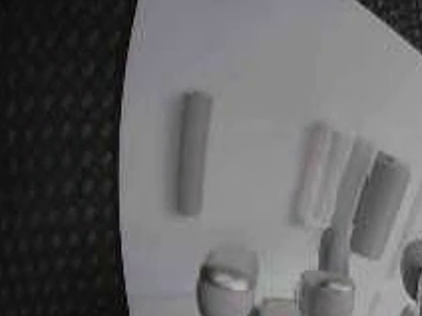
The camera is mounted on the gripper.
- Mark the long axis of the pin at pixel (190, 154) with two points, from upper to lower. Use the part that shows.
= (198, 91) and (186, 215)
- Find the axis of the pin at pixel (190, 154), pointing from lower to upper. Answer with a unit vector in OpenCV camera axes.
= x=0.12, y=-0.95, z=-0.30
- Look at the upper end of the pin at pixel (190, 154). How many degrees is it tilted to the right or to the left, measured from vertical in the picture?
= to the right by 6°
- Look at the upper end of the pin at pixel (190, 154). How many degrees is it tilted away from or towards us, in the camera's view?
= towards us by 18°
